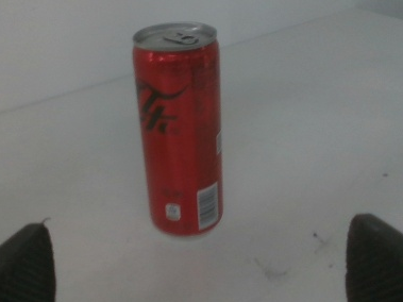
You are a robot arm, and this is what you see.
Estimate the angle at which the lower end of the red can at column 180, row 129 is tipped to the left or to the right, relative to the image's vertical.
4 degrees to the right.
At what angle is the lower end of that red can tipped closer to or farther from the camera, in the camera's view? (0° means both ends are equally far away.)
32 degrees farther from the camera.
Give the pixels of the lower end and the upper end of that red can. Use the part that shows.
column 188, row 235 and column 172, row 23
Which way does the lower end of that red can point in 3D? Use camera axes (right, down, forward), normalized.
x=0.04, y=0.83, z=0.55
